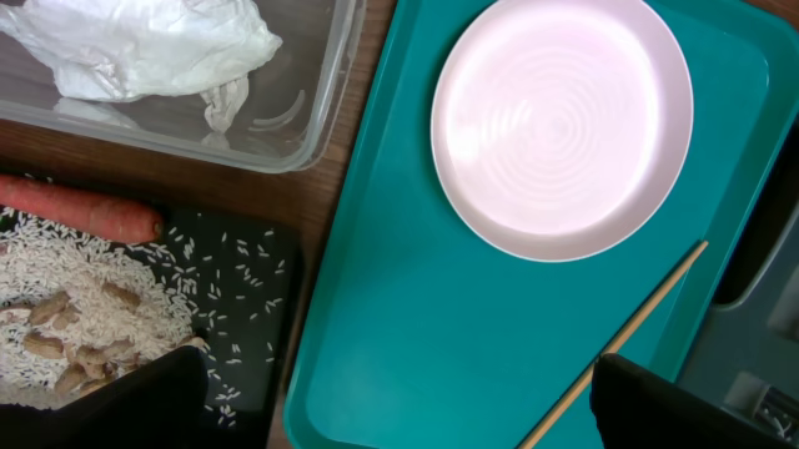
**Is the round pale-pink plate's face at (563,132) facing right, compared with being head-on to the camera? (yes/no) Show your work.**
Normal (right, down, forward): (0.13, 0.21, -0.97)
Result: Yes

